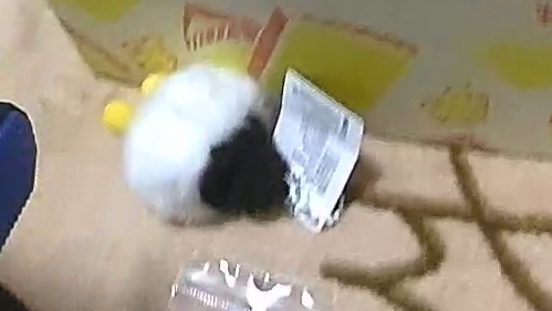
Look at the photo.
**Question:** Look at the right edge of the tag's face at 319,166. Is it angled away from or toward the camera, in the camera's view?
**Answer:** toward the camera

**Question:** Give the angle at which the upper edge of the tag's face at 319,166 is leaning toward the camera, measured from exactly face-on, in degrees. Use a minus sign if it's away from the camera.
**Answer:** 7

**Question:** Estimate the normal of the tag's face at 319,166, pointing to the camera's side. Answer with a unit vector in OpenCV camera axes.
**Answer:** (-0.73, 0.07, -0.68)

